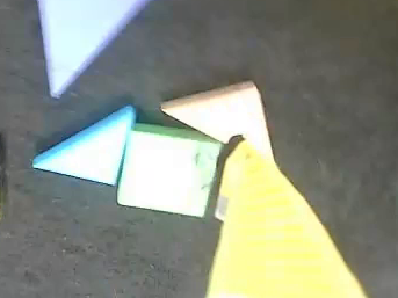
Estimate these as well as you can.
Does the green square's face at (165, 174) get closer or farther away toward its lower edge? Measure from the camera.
Farther away.
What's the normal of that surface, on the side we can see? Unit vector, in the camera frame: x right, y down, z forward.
(0.11, 0.49, -0.86)
